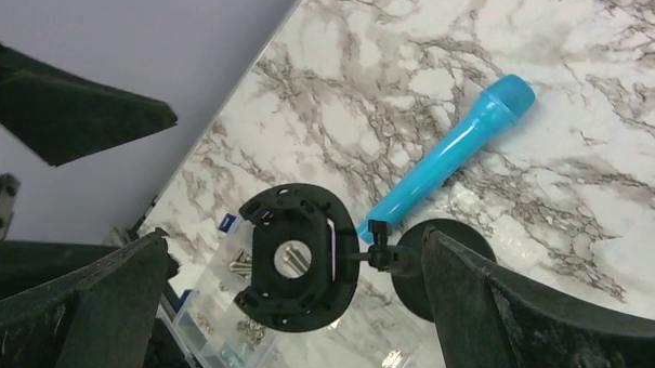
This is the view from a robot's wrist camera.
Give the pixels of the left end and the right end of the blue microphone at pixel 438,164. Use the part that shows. 360,236 and 526,84
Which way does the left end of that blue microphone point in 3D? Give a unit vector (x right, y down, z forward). [-0.68, 0.68, 0.28]
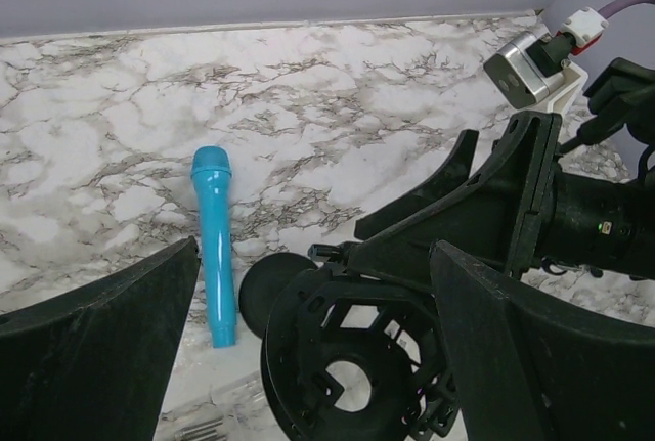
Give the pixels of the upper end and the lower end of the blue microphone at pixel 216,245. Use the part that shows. 209,146 and 223,347
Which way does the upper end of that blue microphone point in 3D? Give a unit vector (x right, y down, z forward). [-0.14, -0.97, 0.20]
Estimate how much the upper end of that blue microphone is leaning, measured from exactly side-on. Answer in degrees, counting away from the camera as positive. 10
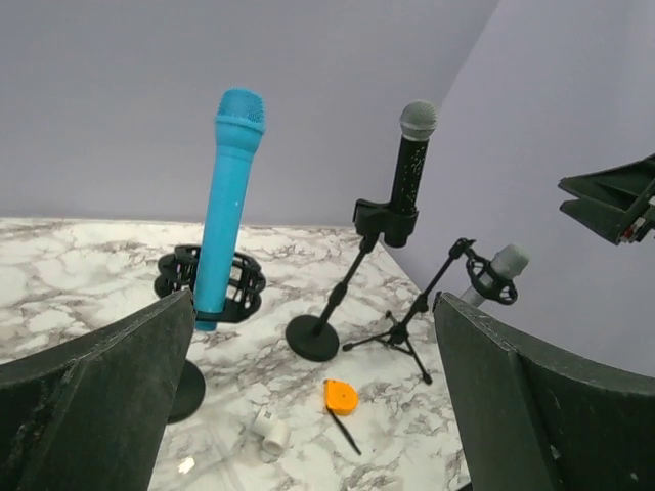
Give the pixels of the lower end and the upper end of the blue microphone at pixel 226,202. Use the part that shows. 208,312 and 245,89
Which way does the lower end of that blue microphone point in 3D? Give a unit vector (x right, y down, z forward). [-0.19, 0.98, 0.10]
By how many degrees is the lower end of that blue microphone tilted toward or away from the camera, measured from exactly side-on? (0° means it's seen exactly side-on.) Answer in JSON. {"direction": "away", "degrees": 2}
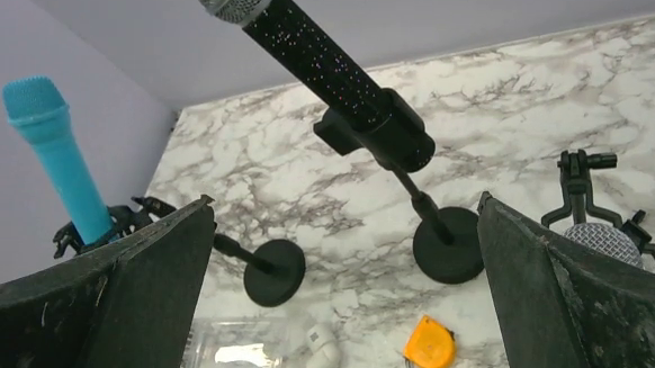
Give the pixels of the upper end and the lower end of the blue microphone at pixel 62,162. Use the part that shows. 22,79 and 100,239
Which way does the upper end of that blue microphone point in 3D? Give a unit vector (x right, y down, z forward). [-0.17, -0.85, -0.49]
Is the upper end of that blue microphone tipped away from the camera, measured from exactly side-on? no
